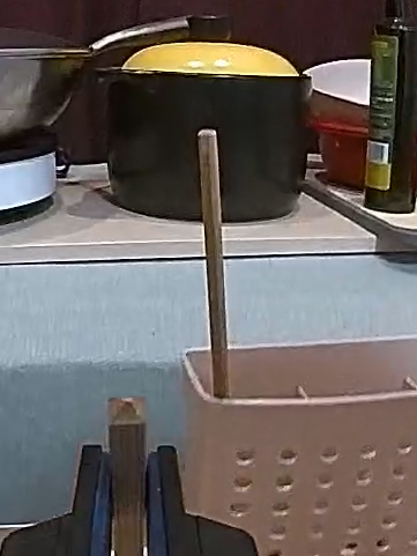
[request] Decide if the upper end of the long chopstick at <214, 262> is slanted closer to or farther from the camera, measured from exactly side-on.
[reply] Closer to the camera.
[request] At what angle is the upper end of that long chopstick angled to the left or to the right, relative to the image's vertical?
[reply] To the left by 3°.
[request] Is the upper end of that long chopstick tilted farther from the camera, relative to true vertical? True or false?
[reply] False.
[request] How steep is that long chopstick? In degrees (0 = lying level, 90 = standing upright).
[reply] 75°.
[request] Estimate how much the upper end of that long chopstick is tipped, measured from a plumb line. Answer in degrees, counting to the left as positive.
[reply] 5
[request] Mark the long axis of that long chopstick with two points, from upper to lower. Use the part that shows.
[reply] <206, 128> and <220, 397>
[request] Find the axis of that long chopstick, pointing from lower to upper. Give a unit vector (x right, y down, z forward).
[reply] (-0.05, -0.86, -0.51)
